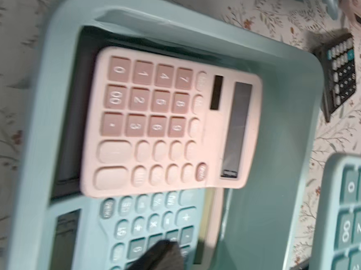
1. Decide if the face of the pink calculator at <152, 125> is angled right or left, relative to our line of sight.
right
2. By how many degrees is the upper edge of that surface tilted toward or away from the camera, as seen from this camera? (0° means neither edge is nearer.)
14 deg toward the camera
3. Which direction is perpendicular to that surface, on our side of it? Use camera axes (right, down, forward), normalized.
(0.27, 0.26, -0.93)
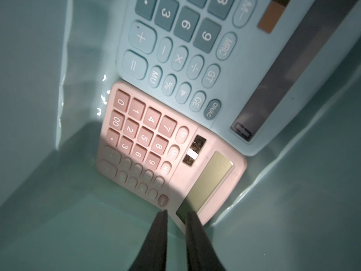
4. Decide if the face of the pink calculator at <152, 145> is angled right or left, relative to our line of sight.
left
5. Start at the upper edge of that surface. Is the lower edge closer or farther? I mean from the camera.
farther
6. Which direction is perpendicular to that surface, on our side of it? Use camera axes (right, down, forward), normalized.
(-0.22, 0.42, -0.88)
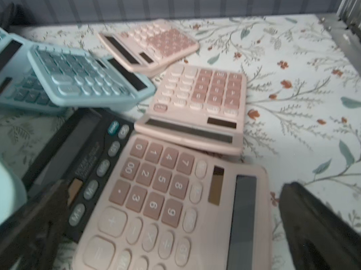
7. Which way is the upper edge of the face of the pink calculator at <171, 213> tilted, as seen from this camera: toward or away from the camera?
away from the camera
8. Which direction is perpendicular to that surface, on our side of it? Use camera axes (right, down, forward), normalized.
(-0.05, -0.53, -0.85)
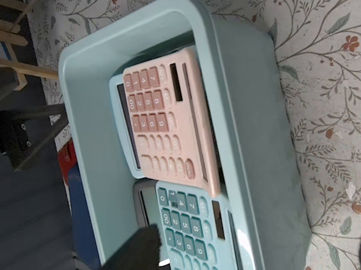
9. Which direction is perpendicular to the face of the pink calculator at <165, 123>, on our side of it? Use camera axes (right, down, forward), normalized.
(-0.79, 0.27, -0.54)
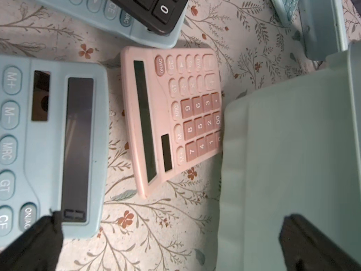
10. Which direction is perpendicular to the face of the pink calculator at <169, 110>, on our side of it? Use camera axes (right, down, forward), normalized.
(0.71, 0.05, -0.70)
